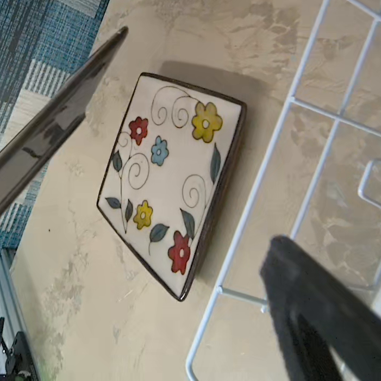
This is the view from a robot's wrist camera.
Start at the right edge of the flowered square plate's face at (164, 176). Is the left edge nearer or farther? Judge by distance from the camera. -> Farther
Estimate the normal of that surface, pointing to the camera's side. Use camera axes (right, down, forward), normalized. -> x=-0.69, y=-0.14, z=-0.71
